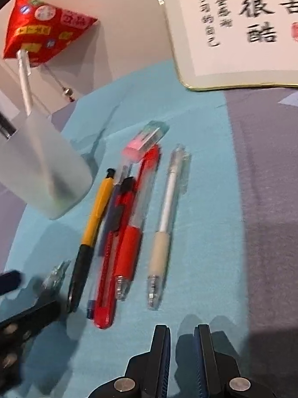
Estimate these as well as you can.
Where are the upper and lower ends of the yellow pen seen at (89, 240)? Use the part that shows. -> (112, 168) and (71, 313)
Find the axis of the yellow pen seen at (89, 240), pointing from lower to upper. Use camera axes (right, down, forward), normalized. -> [0.18, -0.81, 0.56]
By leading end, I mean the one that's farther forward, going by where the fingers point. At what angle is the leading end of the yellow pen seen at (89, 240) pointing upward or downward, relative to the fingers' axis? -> Up by 53°
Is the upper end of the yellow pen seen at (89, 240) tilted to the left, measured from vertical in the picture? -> No
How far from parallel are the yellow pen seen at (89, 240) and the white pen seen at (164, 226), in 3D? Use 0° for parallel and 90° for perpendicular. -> 2°
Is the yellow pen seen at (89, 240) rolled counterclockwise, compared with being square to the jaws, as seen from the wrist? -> No
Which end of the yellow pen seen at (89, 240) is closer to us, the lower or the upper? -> Lower
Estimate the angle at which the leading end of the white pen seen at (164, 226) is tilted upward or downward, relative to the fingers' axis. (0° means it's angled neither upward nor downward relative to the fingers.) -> Up by 51°
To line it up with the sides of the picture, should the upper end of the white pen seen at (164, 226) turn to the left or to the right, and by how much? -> Turn it left by 10°
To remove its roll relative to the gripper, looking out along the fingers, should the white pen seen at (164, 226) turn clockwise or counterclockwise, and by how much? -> Turn it CCW by 8°
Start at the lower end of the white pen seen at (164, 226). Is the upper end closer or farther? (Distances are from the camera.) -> Farther
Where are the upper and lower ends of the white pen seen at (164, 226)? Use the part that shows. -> (179, 145) and (151, 309)
